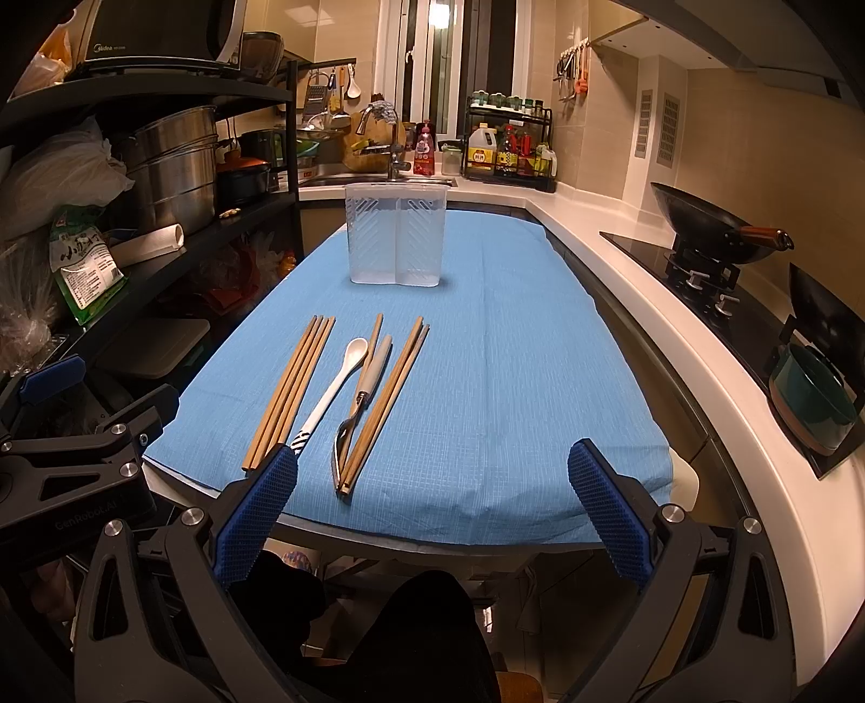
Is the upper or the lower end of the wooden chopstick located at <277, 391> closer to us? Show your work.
Ends: upper <316, 315>; lower <245, 469>
Axis, lower to upper (right, down, forward): [-0.02, -0.58, 0.81]
Result: the lower end
